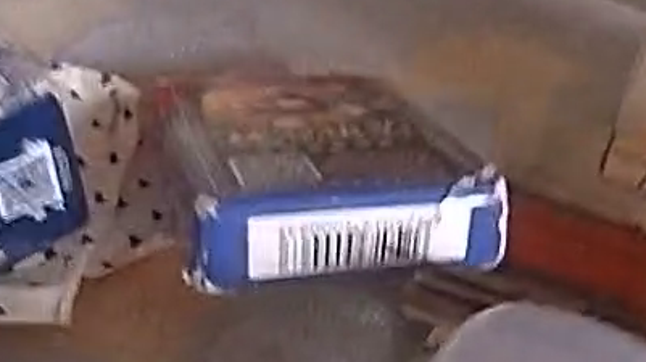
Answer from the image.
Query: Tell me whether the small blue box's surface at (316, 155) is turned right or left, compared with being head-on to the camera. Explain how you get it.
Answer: Normal (right, down, forward): (0.07, -0.88, -0.46)
Result: right
